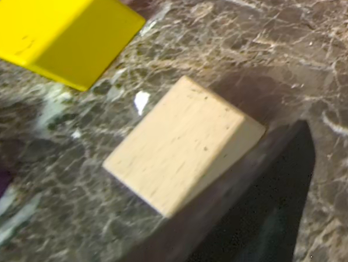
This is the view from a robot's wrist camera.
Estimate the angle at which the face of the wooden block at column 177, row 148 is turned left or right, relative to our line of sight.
31 degrees left
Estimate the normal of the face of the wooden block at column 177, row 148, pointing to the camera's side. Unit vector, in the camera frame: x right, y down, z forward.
x=-0.51, y=-0.21, z=-0.83
